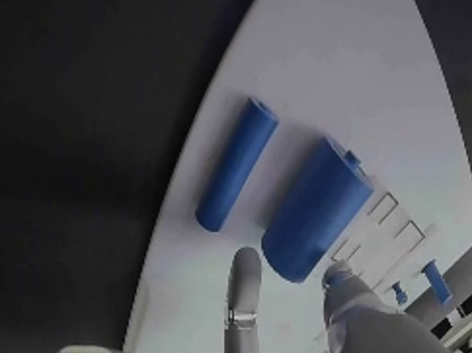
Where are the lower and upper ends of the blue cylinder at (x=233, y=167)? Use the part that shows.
(x=204, y=227) and (x=266, y=108)
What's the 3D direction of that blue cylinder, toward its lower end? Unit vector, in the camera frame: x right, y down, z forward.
[-0.52, 0.80, 0.30]
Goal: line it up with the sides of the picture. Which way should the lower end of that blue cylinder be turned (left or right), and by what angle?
turn it 28° right
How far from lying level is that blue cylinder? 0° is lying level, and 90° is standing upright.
4°
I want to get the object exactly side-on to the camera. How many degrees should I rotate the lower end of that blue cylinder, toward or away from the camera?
turn it 17° toward the camera
